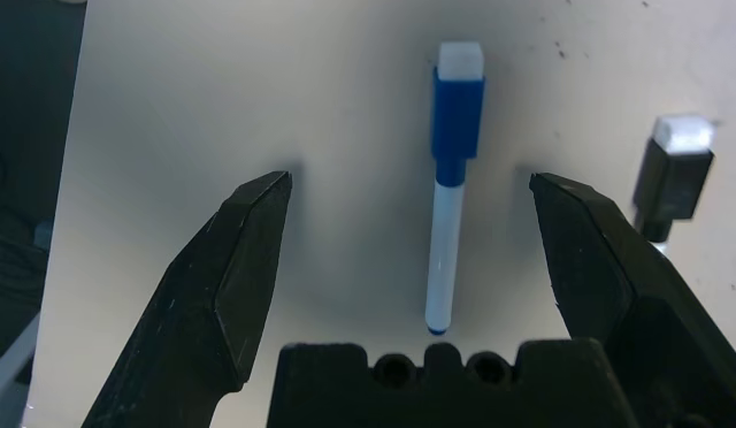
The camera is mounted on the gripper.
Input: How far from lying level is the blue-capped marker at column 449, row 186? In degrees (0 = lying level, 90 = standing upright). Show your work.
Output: Ends: upper column 462, row 42; lower column 435, row 334
Axis, lower to upper (right, down, forward): (-0.03, -0.74, -0.68)
Up: (-0.03, 0.64, -0.77)
Result: 3°
